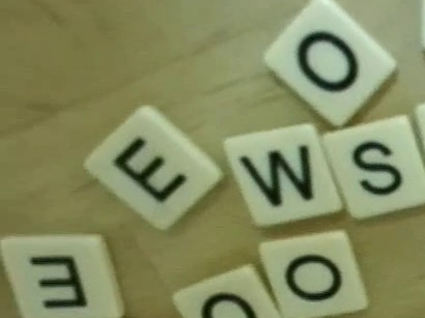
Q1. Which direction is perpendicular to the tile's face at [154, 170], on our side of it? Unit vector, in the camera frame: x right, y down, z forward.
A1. x=-0.31, y=0.16, z=-0.94

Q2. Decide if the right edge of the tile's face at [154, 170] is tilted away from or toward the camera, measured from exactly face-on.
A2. Toward

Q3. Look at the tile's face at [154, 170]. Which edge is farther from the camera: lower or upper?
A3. Lower

